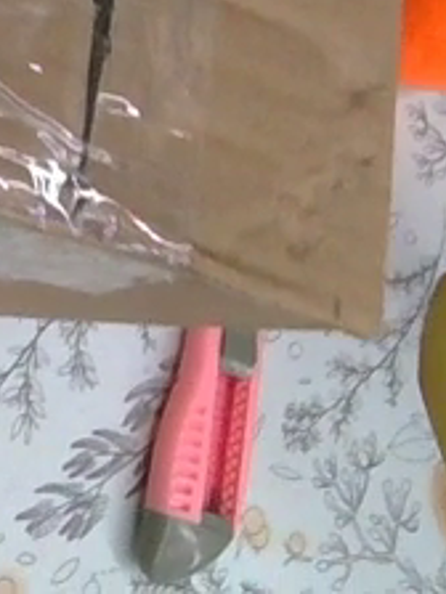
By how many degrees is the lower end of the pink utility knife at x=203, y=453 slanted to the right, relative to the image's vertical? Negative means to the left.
-11
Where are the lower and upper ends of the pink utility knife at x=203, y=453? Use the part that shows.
x=177, y=590 and x=227, y=327
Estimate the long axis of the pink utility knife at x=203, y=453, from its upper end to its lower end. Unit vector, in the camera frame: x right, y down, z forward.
x=-0.22, y=0.96, z=-0.18
